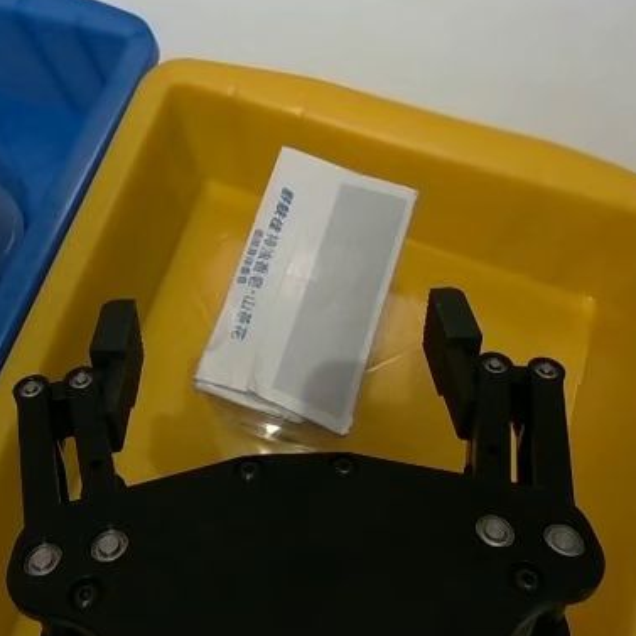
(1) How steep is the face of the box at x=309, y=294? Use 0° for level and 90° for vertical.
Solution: 5°
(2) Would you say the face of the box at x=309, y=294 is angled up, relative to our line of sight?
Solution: yes
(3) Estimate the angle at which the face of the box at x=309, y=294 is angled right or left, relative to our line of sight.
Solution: 4° right
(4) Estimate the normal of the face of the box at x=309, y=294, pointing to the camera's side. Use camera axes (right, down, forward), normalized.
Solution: [0.08, -0.20, -0.98]
